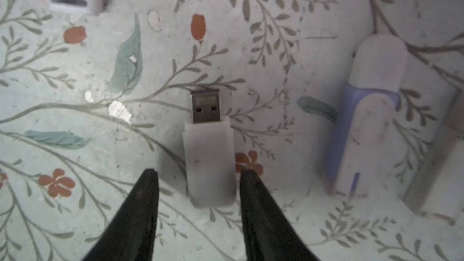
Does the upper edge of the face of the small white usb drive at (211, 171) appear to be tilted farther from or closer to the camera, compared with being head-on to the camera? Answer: closer
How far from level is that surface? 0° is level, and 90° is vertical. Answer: 1 degree
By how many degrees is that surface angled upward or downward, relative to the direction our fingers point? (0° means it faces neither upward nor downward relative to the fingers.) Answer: up by 14 degrees
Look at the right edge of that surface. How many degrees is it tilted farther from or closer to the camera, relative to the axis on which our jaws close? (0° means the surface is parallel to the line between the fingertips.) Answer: 0 degrees
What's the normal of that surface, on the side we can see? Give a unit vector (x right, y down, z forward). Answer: x=0.12, y=0.50, z=-0.86
